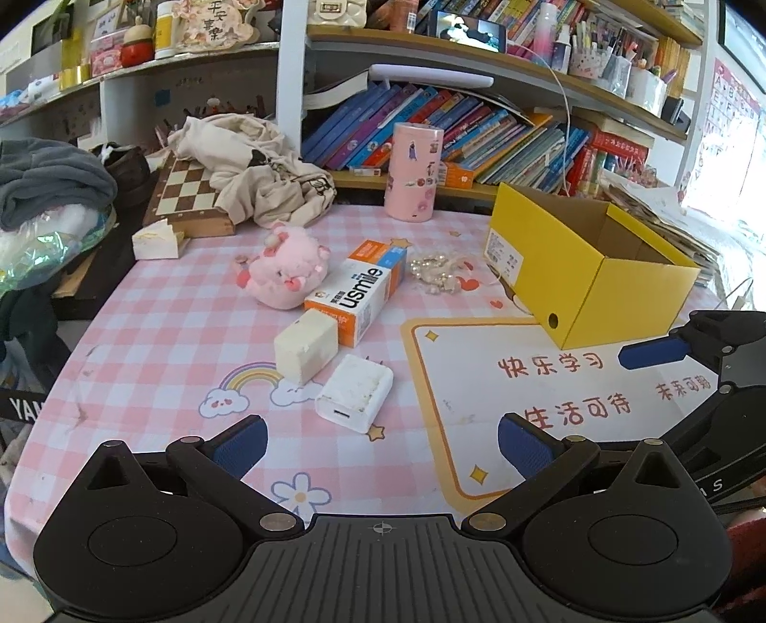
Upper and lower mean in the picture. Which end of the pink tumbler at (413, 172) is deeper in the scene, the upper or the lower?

The lower end

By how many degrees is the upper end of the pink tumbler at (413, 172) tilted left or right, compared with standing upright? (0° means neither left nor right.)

1° left

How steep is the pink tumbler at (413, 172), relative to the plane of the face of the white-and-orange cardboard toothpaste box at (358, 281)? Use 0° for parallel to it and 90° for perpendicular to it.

88°

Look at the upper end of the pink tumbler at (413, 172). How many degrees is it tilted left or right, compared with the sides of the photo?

6° right

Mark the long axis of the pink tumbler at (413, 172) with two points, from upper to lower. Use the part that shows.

(418, 123) and (408, 221)

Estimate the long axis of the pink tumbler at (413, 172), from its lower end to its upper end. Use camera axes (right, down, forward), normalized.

(0.07, -0.81, -0.58)

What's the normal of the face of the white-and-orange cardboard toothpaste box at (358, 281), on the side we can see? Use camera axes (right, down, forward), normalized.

(0.10, -0.80, -0.60)

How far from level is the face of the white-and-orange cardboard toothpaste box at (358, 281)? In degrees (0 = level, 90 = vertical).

0°

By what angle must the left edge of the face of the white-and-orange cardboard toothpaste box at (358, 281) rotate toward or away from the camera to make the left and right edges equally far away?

Turn it 6° away from the camera

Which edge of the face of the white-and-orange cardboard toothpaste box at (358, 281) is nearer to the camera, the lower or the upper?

The lower edge

